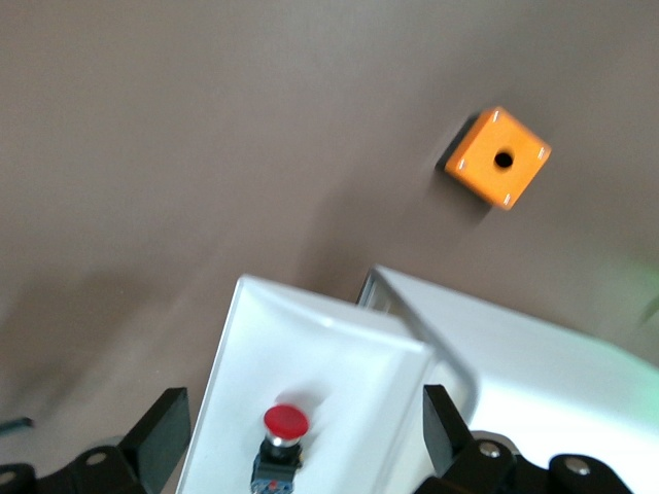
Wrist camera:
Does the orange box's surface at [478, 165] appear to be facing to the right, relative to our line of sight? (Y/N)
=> Y
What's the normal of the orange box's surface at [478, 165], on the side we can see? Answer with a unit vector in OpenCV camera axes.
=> [0.09, 0.22, -0.97]
